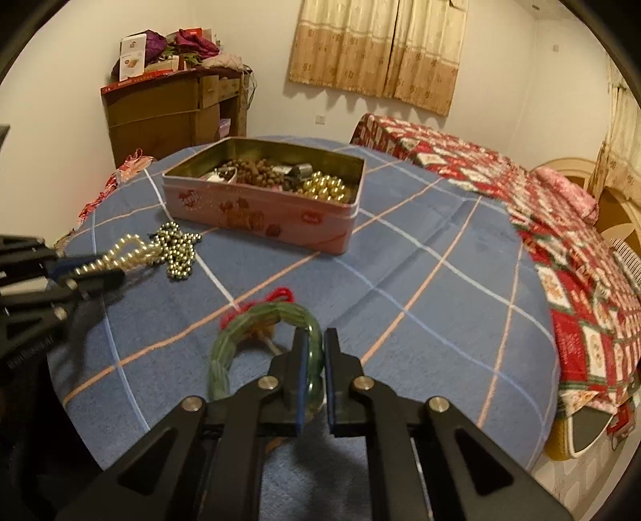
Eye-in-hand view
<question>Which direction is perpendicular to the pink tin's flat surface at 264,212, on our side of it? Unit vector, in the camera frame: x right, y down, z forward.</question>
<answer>[-0.20, 0.59, -0.78]</answer>
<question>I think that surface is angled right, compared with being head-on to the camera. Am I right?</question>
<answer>no</answer>
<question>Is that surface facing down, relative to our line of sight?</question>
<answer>yes</answer>
